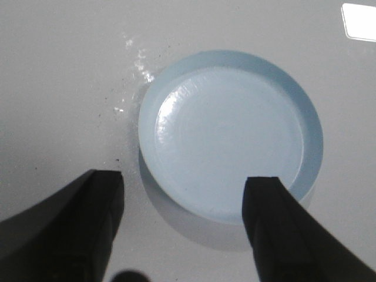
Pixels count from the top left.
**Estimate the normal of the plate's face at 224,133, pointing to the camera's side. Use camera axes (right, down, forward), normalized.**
x=0.09, y=-0.39, z=-0.92

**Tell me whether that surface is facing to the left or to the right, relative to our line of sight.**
to the right

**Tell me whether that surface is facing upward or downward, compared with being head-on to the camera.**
upward

